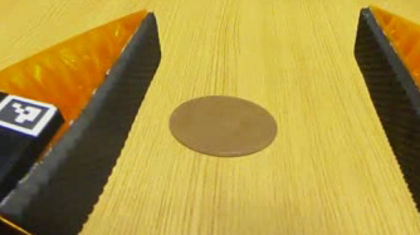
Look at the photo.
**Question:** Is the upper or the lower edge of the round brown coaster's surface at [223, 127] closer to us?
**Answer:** Lower

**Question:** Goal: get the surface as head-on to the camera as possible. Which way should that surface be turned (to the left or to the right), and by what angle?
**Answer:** Turn it 7 degrees left

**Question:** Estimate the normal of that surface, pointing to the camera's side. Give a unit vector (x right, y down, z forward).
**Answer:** x=0.08, y=-0.67, z=-0.74

